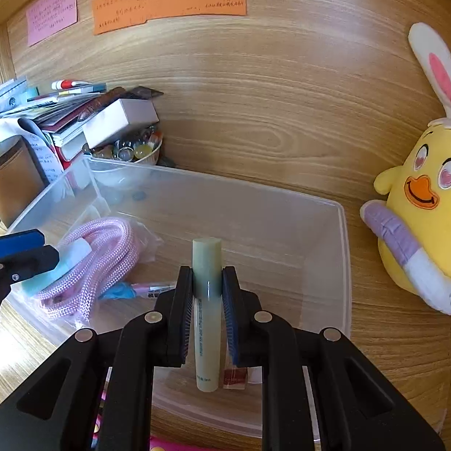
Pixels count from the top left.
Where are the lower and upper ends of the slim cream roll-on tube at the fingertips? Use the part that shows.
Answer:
(207, 391) and (209, 238)
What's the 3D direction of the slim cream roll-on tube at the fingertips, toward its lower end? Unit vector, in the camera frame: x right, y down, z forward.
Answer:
[-0.01, 1.00, 0.04]
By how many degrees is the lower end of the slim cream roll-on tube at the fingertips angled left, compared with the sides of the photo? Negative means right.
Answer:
1
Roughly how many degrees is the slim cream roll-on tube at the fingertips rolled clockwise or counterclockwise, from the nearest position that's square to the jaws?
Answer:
0°.
